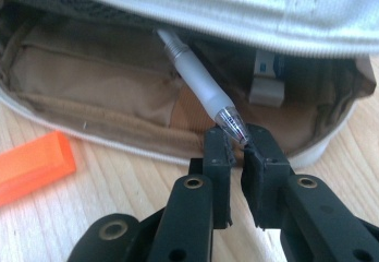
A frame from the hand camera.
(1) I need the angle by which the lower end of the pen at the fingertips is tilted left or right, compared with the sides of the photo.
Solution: 37° right.
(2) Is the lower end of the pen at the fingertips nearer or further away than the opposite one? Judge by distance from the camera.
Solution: Nearer.
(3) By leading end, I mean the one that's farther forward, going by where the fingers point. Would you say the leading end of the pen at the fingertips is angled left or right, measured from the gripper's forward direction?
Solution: Left.
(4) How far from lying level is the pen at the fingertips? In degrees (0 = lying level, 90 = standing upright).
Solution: 7°.
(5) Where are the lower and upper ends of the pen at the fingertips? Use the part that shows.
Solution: x=247, y=143 and x=160, y=27
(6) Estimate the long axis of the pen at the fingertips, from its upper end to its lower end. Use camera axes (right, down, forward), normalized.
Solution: [0.47, 0.74, -0.48]
